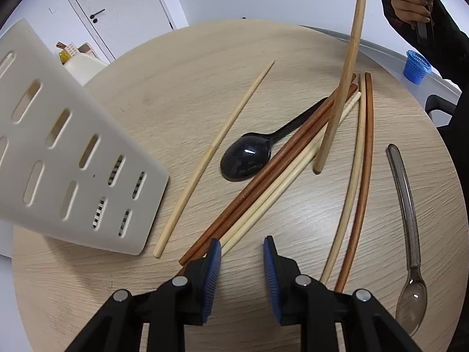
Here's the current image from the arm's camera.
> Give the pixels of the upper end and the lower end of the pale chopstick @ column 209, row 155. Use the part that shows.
column 273, row 60 and column 154, row 256
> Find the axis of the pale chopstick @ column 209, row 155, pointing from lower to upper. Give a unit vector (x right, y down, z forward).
(0.44, -0.83, 0.33)
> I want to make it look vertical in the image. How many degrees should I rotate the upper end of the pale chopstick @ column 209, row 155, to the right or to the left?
turn it to the left by 31°
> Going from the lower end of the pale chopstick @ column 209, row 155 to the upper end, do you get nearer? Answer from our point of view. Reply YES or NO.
NO
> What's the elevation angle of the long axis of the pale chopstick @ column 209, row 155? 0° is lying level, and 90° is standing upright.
0°
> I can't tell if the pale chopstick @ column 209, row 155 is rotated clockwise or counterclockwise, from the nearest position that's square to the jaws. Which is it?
clockwise
